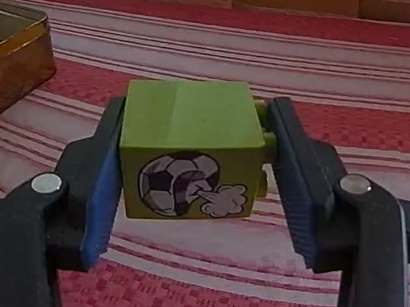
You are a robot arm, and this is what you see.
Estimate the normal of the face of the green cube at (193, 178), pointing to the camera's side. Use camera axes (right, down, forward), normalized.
(0.08, 0.57, -0.82)
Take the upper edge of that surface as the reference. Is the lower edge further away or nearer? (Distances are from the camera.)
further away
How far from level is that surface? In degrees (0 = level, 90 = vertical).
82°
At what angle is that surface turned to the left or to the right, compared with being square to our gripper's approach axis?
3° to the right
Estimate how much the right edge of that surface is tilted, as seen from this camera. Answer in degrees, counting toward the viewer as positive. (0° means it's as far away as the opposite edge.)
-4
